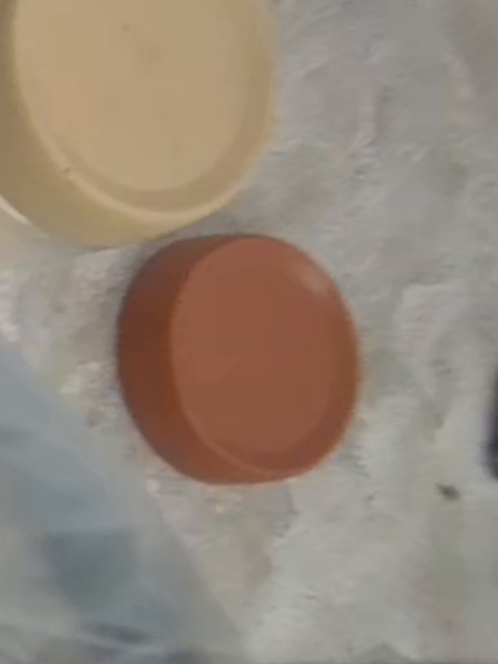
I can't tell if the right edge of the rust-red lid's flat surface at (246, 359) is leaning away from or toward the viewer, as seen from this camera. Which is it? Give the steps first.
Normal (right, down, forward): [0.72, -0.08, -0.69]
Result: Away from the viewer
